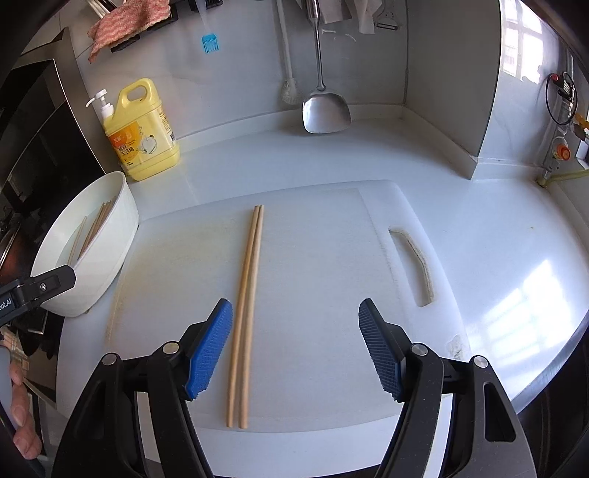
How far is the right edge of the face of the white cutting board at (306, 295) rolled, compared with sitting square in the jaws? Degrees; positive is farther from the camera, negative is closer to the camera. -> -6
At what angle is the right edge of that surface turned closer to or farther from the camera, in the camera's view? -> Closer to the camera by 4°.
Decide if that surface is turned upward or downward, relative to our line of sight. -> Upward.
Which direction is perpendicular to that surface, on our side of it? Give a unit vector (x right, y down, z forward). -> (-0.11, -0.63, -0.77)
